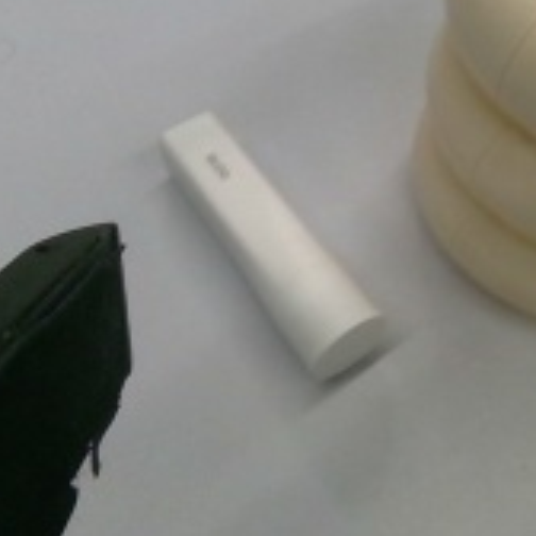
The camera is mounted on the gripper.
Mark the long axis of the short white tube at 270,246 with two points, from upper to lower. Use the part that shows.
178,121 and 360,368
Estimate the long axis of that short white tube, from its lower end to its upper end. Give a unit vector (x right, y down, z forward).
(-0.52, -0.72, 0.46)
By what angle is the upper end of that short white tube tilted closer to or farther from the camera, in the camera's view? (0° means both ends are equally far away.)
31° farther
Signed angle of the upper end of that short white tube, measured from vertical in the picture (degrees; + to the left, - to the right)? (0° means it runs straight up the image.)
36
